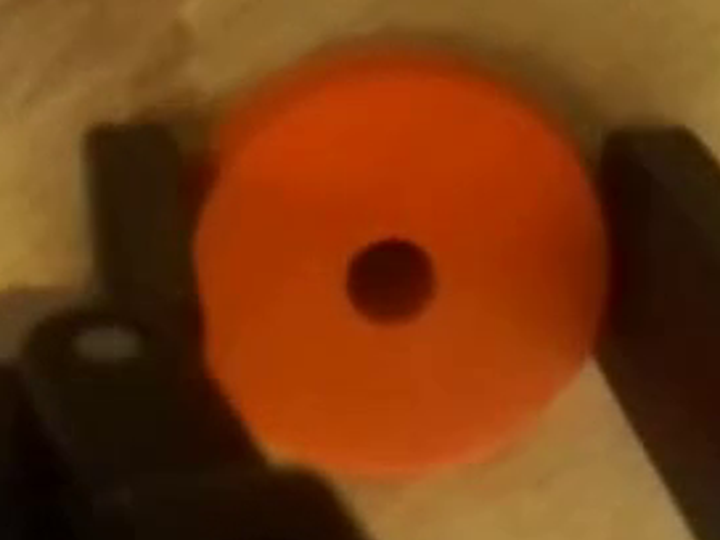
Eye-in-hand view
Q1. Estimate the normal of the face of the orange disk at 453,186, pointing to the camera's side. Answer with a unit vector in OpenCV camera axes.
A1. x=0.11, y=0.28, z=-0.95

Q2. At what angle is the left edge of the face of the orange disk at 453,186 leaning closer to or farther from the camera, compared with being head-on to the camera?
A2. 9 deg closer

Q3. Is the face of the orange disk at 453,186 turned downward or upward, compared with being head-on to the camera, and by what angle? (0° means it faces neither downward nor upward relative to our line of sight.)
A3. 14 deg down

